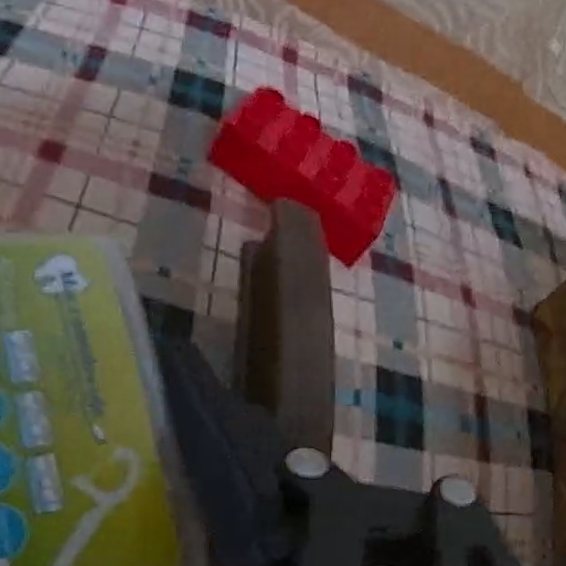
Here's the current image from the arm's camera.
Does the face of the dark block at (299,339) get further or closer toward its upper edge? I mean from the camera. Further
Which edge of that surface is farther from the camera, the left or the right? Right
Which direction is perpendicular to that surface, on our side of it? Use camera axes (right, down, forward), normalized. (0.48, -0.50, -0.72)
